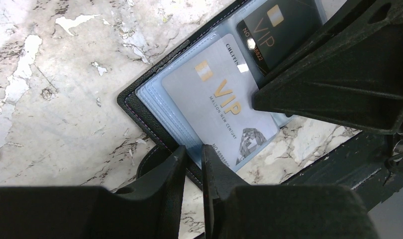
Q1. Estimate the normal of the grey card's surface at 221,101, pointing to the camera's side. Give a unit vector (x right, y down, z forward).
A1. [0.37, 0.23, -0.90]

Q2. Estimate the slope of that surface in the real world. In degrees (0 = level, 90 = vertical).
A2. 1°

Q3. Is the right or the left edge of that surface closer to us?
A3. the left edge

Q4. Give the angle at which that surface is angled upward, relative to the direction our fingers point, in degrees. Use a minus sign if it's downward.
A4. 35

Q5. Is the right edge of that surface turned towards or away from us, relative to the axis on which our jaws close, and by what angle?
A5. away from us by 22°

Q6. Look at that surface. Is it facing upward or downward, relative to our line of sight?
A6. downward

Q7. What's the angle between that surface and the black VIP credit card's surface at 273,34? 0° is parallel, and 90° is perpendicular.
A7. 1°

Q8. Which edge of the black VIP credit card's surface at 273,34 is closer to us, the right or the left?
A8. the left edge

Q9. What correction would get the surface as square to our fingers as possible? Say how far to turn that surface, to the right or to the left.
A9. turn it to the left by 25°

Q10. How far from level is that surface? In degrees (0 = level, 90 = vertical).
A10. 2°

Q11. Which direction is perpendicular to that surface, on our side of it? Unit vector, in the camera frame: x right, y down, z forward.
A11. [0.36, 0.25, -0.90]

